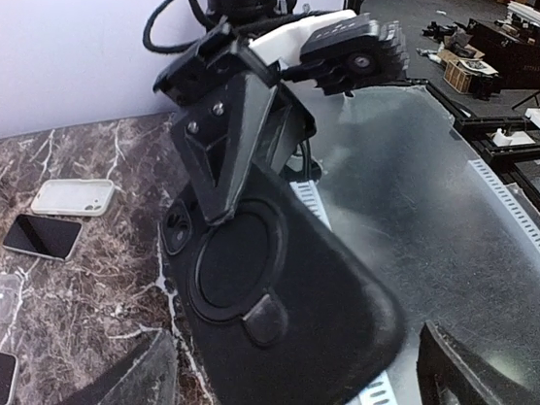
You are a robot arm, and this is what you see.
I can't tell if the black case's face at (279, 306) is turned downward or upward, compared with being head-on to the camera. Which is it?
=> up
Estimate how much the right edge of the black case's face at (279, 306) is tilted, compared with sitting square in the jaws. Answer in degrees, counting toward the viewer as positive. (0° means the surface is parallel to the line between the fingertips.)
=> 37
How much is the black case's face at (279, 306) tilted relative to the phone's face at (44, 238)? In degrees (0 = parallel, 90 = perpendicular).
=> 43°
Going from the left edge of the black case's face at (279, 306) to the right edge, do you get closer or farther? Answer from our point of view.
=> closer
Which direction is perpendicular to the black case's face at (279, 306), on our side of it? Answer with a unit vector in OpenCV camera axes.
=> [-0.65, -0.44, -0.62]
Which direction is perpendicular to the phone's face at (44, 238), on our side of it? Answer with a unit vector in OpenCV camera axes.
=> [0.02, -0.68, -0.73]
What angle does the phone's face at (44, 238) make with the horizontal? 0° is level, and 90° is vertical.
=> 1°
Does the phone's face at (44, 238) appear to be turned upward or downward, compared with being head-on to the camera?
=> up
